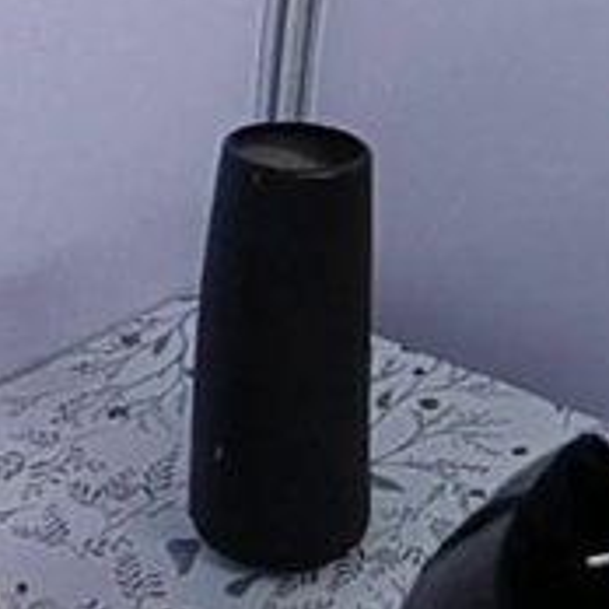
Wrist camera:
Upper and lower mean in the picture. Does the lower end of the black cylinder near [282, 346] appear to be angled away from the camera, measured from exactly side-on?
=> Yep
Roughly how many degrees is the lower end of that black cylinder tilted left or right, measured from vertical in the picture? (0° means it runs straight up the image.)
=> 4° left
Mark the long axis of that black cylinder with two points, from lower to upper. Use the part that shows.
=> [272, 569] and [304, 125]
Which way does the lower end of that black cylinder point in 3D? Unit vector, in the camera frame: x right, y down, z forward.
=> (-0.09, 0.91, 0.40)
